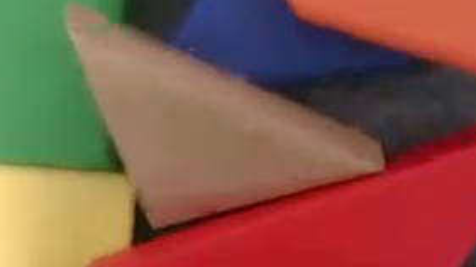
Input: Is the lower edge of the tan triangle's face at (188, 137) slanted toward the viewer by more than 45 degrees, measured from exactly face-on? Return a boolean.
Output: False
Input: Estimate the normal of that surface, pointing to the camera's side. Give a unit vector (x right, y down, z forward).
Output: (0.01, 0.48, -0.87)
